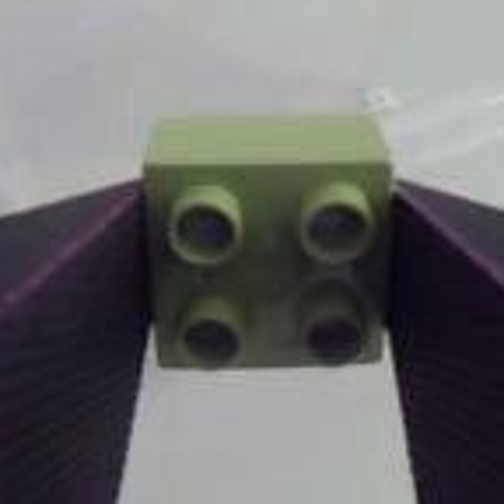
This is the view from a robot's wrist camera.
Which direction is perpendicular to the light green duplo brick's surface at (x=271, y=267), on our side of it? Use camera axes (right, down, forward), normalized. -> [-0.02, 0.46, -0.89]
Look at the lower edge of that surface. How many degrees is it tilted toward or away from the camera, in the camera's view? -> 29 degrees away
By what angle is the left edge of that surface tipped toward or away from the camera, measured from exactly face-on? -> 0 degrees
